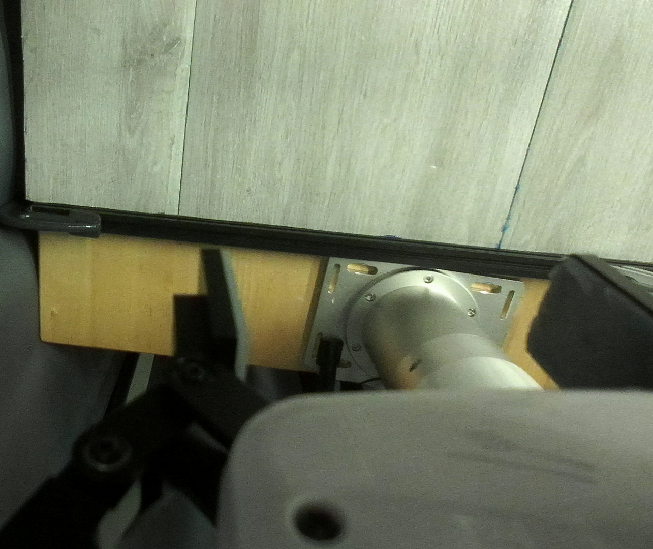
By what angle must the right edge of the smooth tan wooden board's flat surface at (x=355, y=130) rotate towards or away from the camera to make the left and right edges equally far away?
Turn it 12 degrees towards the camera

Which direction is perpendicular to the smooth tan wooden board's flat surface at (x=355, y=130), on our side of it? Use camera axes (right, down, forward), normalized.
x=0.16, y=0.34, z=-0.93

